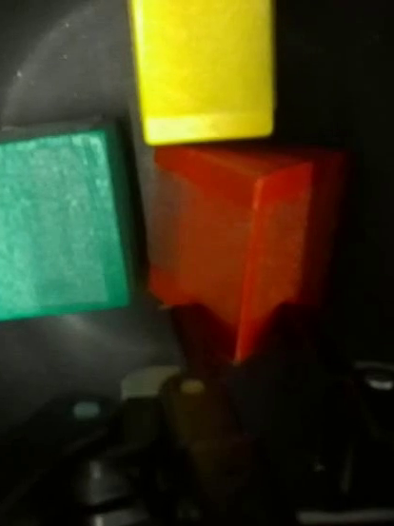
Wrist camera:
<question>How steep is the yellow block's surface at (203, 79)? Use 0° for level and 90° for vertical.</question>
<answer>8 degrees</answer>
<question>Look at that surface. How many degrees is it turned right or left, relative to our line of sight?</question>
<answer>right by 2 degrees</answer>
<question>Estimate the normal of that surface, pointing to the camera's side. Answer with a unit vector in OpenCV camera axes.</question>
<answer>x=0.03, y=0.27, z=-0.96</answer>
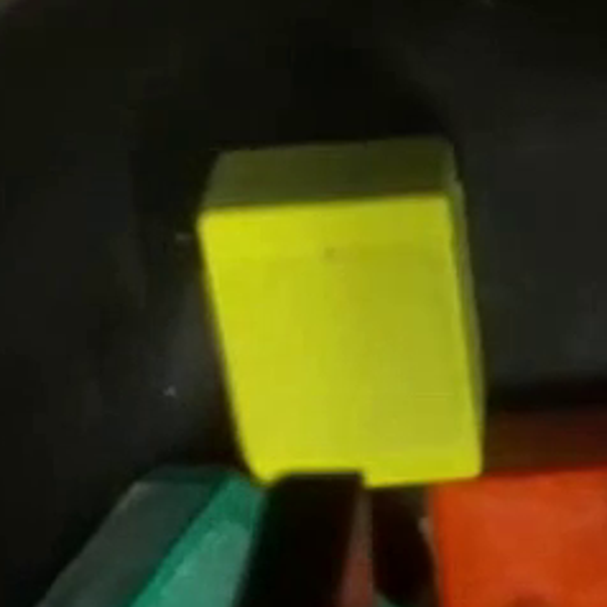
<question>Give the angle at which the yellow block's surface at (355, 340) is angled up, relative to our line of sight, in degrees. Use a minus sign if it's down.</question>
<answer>-25</answer>
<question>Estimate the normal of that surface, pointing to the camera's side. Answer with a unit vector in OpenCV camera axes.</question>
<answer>x=-0.09, y=0.41, z=-0.91</answer>
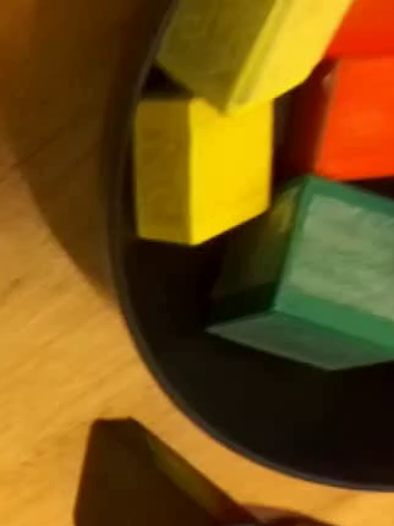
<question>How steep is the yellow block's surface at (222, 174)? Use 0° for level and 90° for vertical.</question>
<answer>29 degrees</answer>
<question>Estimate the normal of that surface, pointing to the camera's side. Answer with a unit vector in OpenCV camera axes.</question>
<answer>x=0.74, y=0.27, z=-0.62</answer>
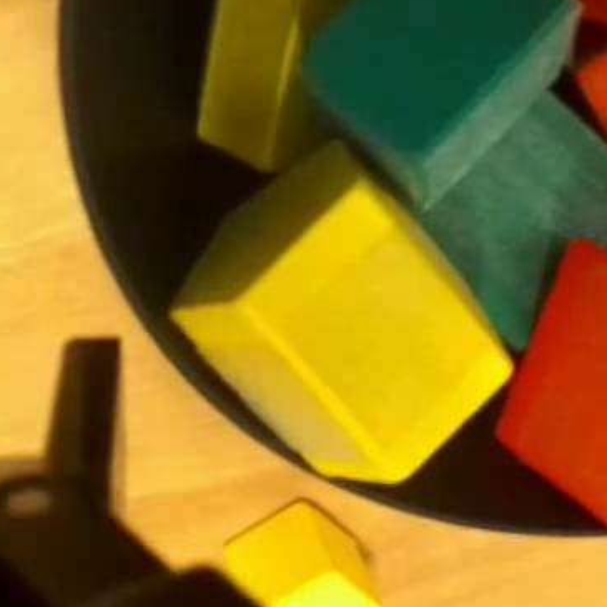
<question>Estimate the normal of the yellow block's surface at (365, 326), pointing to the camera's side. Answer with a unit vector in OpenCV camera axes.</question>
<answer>x=0.37, y=0.04, z=-0.93</answer>
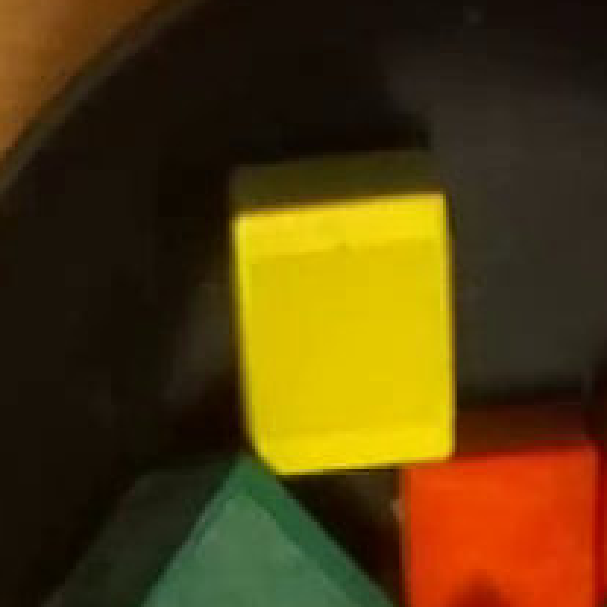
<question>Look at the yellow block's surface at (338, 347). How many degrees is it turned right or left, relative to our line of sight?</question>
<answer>right by 3 degrees</answer>
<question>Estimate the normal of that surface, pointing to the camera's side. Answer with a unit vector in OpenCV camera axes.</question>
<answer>x=0.03, y=0.29, z=-0.96</answer>
